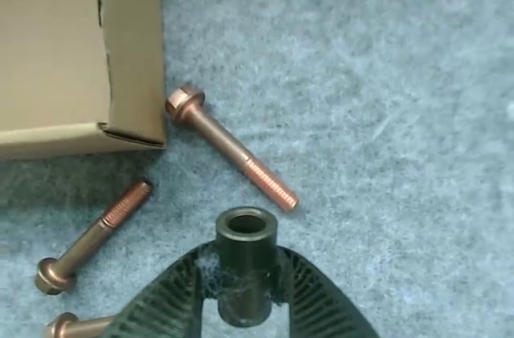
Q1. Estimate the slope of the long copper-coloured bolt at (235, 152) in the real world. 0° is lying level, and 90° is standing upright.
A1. 5°

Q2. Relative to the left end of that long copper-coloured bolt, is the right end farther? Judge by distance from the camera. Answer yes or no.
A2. No

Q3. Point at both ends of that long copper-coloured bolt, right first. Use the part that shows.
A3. (294, 207) and (172, 93)

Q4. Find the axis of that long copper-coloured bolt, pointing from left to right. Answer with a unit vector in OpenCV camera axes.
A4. (0.73, 0.68, -0.08)

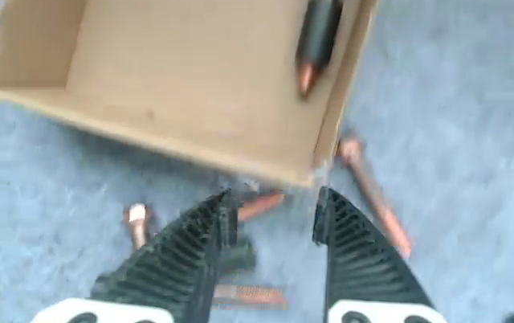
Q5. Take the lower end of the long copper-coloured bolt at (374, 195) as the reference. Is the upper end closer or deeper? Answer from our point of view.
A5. Closer

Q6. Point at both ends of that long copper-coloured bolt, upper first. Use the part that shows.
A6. (342, 139) and (409, 256)

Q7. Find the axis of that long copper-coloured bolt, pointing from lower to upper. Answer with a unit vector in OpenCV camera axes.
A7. (-0.51, -0.84, -0.18)

